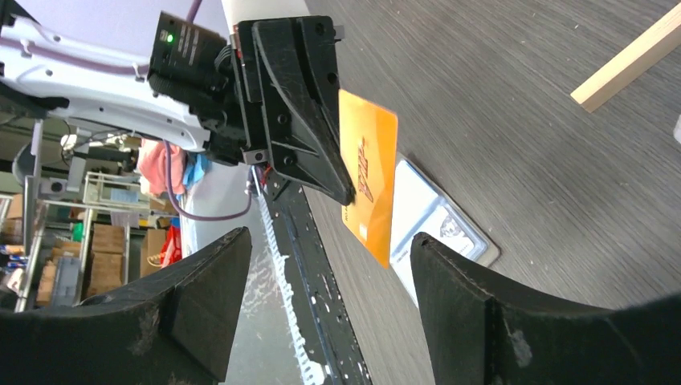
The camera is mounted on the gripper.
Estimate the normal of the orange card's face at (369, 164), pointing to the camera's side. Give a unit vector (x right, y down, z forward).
(-0.89, 0.25, -0.39)
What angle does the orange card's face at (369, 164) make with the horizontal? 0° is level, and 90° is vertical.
29°.
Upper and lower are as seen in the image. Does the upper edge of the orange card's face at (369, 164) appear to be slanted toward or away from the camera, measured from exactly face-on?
Toward.
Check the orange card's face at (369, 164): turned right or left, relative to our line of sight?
Left.
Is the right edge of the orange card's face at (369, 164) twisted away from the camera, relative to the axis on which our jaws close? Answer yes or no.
No.
